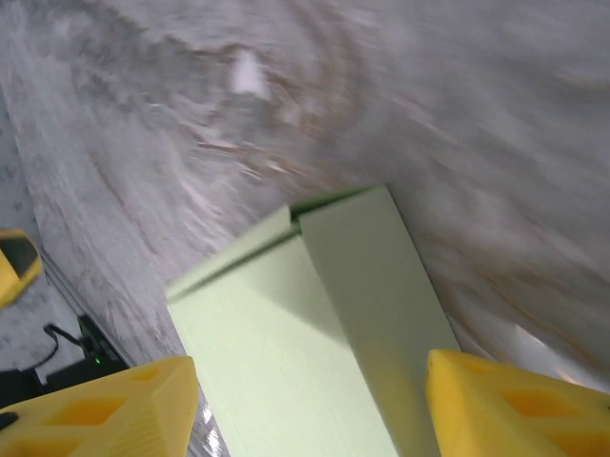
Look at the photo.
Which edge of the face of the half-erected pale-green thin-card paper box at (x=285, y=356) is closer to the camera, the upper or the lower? upper
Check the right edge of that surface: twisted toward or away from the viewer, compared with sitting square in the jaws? toward
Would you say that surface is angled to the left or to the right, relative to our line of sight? left
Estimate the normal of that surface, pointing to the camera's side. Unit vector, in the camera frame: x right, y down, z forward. x=-0.68, y=0.26, z=-0.69
